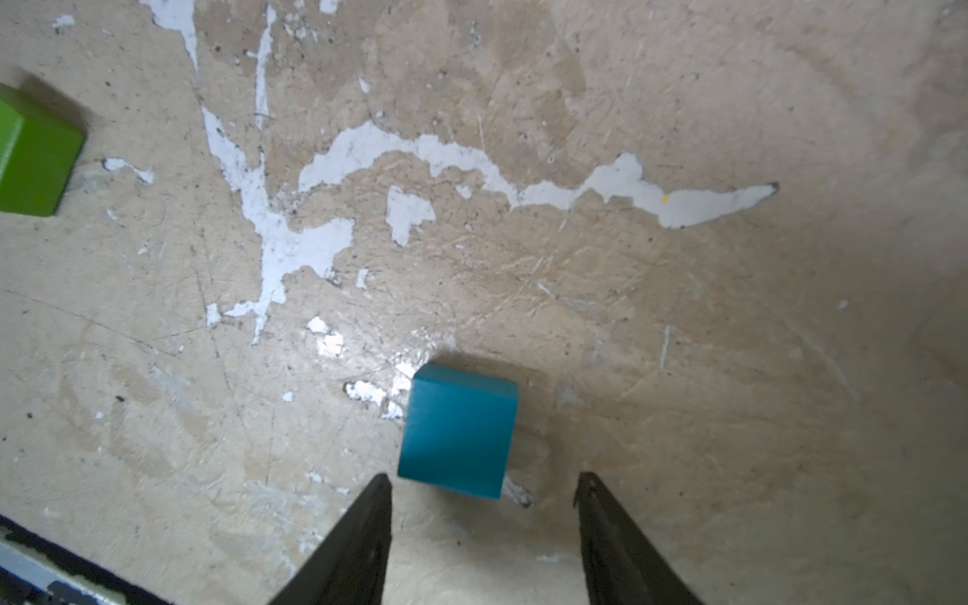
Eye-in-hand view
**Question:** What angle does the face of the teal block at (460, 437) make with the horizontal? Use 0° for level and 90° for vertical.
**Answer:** 2 degrees

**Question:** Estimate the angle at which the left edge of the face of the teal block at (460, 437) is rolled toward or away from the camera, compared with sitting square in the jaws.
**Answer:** away by 3 degrees

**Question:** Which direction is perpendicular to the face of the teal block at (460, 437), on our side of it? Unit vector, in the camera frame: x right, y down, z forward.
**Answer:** [-0.05, 0.07, -1.00]

